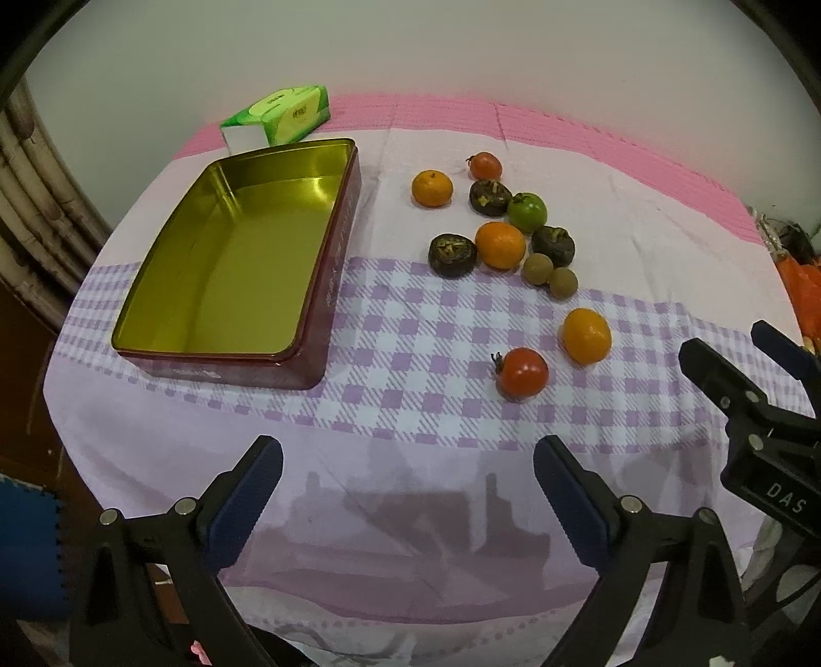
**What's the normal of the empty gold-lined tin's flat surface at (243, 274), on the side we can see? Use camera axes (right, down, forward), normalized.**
x=0.01, y=-0.47, z=-0.89

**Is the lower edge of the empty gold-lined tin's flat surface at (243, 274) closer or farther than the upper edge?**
Closer.

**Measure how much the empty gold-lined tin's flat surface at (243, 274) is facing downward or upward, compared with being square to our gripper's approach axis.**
Up by 40°.

